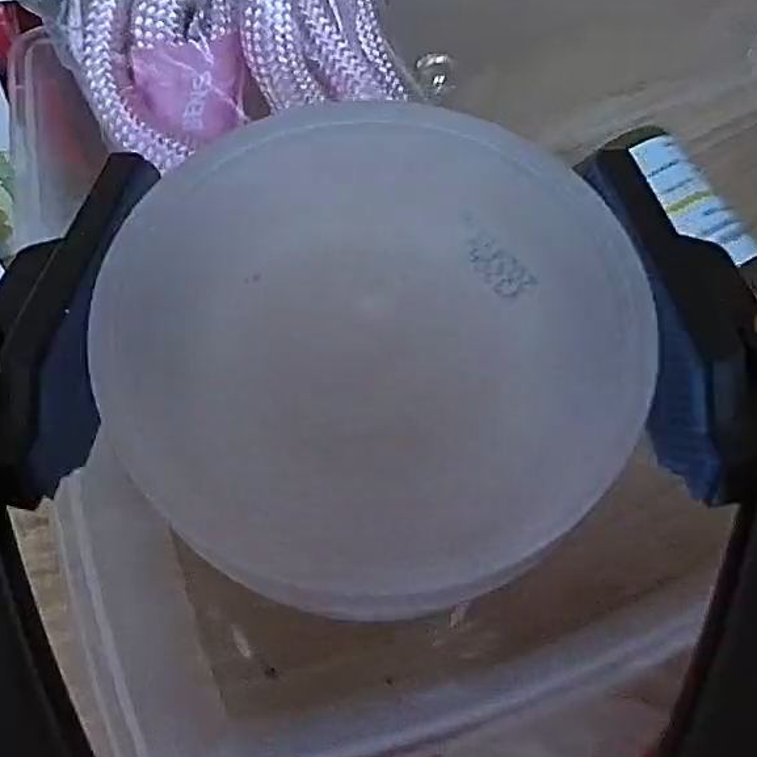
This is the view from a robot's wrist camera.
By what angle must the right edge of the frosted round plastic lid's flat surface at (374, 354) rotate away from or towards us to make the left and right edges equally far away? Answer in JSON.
{"turn": "none", "degrees": 0}

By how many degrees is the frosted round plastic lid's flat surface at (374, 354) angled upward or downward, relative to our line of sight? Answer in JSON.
{"direction": "up", "degrees": 18}

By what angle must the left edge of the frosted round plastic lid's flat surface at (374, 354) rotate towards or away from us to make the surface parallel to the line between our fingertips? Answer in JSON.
{"turn": "towards", "degrees": 1}

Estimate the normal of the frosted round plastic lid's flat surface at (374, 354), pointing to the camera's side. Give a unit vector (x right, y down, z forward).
x=0.00, y=-0.28, z=-0.96

